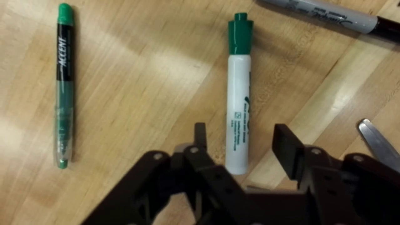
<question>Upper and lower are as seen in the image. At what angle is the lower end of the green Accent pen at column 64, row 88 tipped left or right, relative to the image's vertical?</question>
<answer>left by 1 deg</answer>
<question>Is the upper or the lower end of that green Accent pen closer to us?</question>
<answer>the upper end</answer>
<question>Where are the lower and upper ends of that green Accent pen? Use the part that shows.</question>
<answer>column 62, row 168 and column 66, row 3</answer>
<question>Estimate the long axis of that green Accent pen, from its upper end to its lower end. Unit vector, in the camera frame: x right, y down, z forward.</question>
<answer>(-0.15, 0.97, 0.21)</answer>
